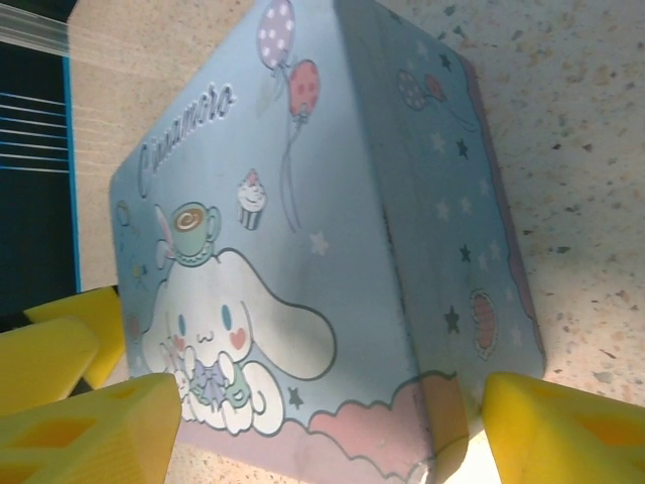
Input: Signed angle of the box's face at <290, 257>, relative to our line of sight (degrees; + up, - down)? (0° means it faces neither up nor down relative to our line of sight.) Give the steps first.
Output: Normal (right, down, forward): (-0.72, 0.04, -0.69)
Result: -6
